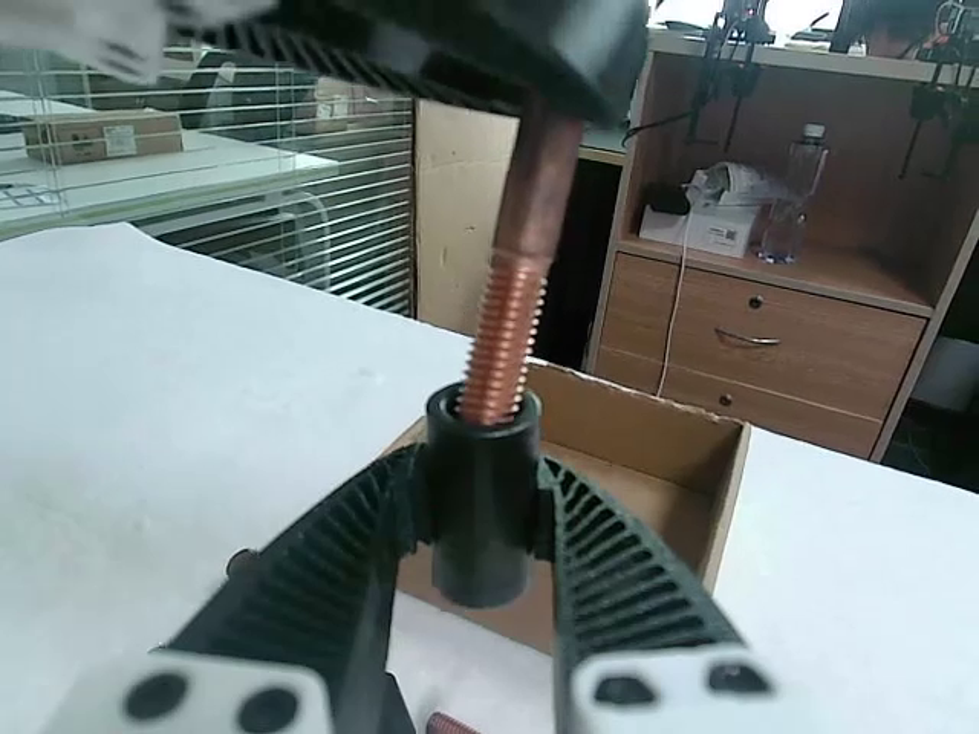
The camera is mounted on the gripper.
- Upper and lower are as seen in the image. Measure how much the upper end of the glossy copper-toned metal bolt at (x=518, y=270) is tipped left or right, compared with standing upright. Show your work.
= Ends: upper (x=554, y=103); lower (x=485, y=426)
Axis, lower to upper (right, down, forward): x=0.19, y=-0.93, z=-0.32
Up: x=0.09, y=-0.88, z=-0.47
Result: 6° right
